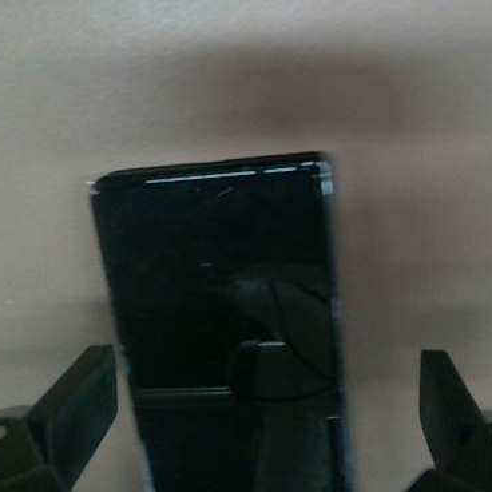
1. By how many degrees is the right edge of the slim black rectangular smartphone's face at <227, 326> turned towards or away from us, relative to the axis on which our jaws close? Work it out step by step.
Normal (right, down, forward): x=-0.09, y=0.35, z=-0.93
Line between the fingertips: x=0.99, y=-0.01, z=-0.11
Result: 0 deg
